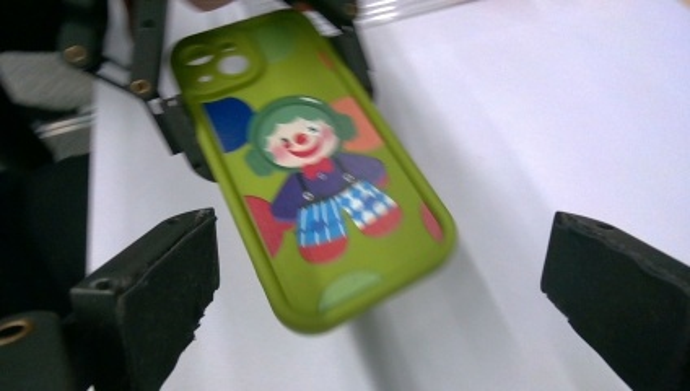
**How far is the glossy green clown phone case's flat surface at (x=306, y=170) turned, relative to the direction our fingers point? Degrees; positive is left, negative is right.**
-3

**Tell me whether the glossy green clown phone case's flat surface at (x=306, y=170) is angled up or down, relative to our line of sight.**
up

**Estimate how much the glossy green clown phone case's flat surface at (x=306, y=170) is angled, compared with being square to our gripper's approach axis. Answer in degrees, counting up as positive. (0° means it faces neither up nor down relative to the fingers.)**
42

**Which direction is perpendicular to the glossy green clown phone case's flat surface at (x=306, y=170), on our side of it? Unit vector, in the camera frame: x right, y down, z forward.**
(0.04, -0.41, -0.91)

